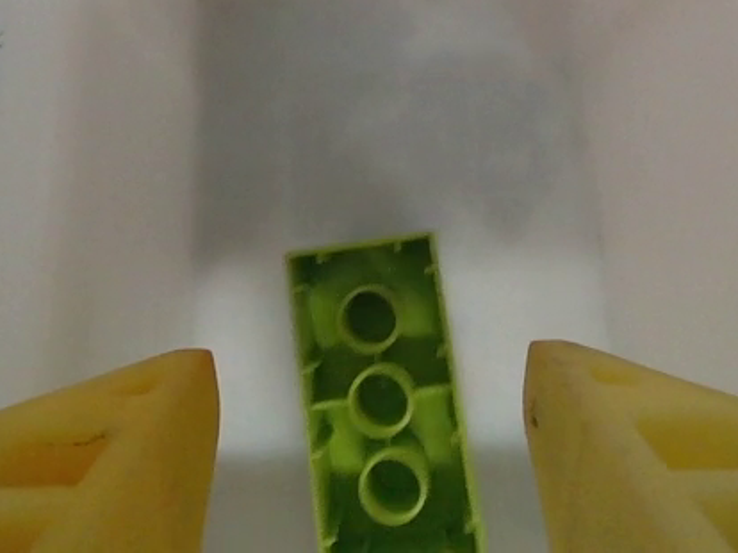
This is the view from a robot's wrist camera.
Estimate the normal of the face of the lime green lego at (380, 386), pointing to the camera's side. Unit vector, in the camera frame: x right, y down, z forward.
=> x=-0.04, y=-0.03, z=-1.00
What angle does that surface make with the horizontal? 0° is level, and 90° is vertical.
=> 1 degree
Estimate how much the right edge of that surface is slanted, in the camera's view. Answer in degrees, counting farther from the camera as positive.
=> -2
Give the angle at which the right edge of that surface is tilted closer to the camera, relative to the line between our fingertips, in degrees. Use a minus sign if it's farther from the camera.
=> 2
